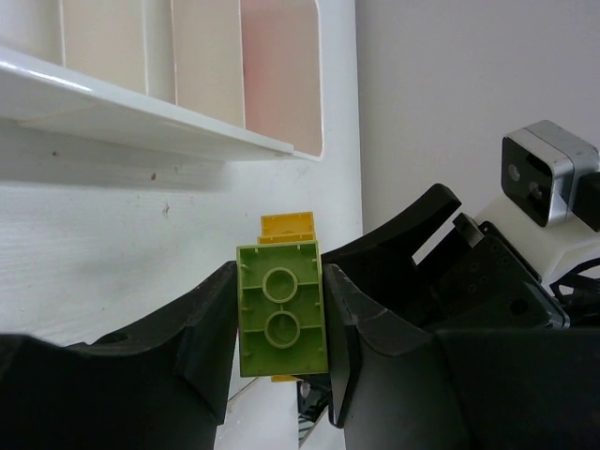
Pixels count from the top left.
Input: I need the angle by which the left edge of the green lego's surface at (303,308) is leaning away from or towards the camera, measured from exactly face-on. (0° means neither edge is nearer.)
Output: 0 degrees
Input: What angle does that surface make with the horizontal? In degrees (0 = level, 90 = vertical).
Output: 67 degrees
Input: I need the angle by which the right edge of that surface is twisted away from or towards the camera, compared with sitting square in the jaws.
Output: 0 degrees
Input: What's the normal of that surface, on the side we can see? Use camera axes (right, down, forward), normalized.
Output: x=-0.01, y=-0.34, z=-0.94
